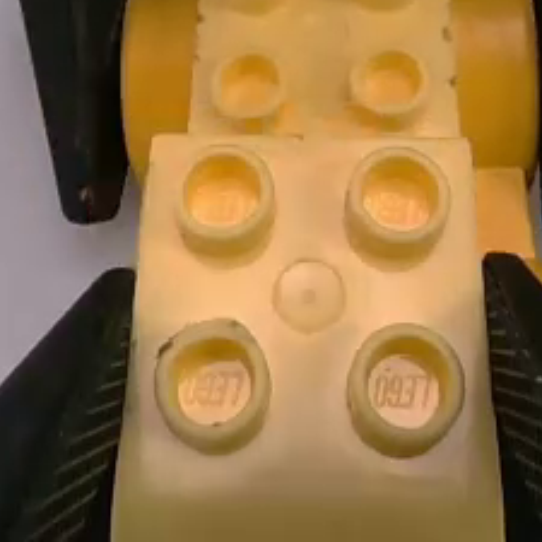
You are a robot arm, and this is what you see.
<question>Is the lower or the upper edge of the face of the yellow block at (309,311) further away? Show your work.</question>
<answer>Normal (right, down, forward): (-0.06, -0.36, -0.93)
Result: upper</answer>
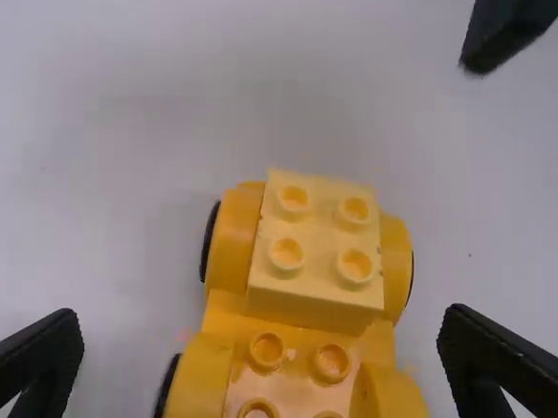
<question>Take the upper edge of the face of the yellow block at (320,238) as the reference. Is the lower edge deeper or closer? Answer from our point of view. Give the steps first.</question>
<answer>Normal (right, down, forward): (0.12, -0.56, -0.82)
Result: closer</answer>
